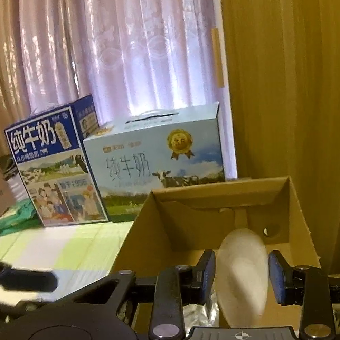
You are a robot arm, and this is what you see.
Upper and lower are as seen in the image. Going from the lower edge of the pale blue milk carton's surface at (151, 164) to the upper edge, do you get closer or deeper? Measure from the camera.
Closer.
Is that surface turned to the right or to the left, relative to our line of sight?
To the left.
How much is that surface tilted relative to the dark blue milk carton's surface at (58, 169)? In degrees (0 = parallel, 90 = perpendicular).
2°.
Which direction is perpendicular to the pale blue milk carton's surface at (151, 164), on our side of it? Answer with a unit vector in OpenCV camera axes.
(-0.20, 0.43, -0.88)
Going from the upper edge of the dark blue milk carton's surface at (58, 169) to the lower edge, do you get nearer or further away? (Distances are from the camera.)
Further away.
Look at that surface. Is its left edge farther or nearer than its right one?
Farther.
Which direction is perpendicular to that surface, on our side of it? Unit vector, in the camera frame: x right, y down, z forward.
(-0.16, 0.44, -0.88)
